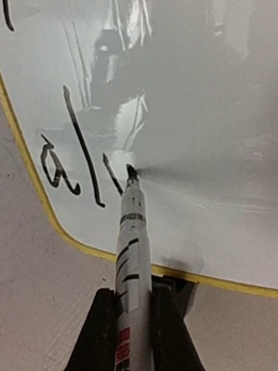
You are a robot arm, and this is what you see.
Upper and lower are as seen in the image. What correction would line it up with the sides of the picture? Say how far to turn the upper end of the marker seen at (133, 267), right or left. 0 degrees
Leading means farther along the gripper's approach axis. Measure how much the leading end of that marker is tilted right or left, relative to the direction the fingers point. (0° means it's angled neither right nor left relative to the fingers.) 0 degrees
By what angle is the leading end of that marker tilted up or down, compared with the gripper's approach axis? 1 degree up
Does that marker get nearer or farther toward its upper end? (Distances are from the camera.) farther
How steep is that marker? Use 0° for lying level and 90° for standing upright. 32 degrees
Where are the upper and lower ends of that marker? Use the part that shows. (133, 164) and (133, 370)
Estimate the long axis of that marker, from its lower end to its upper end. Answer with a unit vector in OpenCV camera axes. (-0.01, -0.61, 0.79)
